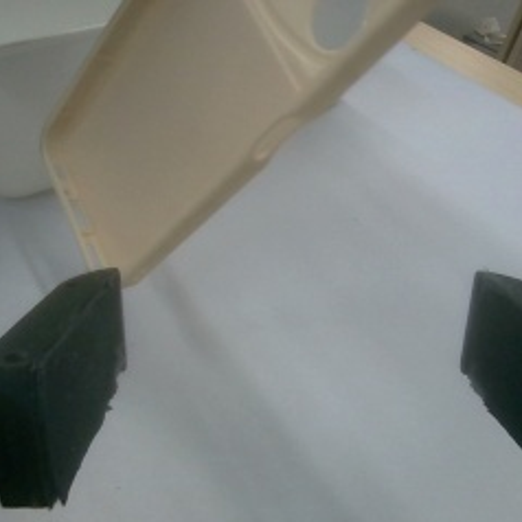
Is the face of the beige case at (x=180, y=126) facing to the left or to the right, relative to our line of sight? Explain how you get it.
Normal (right, down, forward): [-0.60, -0.02, -0.80]
Result: left
